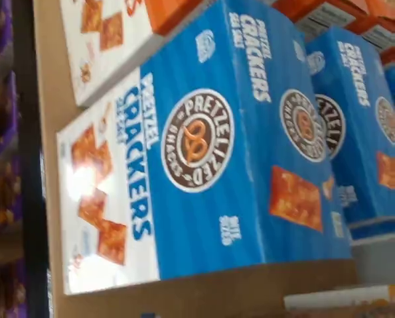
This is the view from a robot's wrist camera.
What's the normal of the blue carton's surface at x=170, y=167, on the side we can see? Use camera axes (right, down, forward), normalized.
[-0.74, -0.13, -0.67]
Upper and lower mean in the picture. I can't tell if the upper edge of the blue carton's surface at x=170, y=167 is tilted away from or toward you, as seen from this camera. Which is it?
away
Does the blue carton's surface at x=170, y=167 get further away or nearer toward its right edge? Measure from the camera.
nearer
